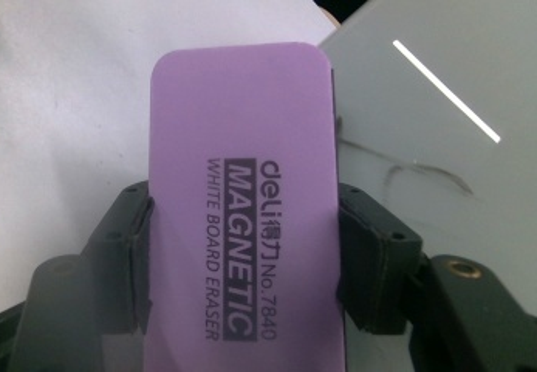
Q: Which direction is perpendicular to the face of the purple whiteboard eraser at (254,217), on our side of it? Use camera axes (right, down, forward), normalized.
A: (0.06, -0.13, -0.99)
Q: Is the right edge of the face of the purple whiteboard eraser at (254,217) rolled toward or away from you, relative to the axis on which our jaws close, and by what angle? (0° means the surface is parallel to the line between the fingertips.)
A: Toward by 7 deg.
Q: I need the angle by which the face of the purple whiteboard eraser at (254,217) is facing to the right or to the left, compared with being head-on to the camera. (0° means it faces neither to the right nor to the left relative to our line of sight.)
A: Right by 1 deg.
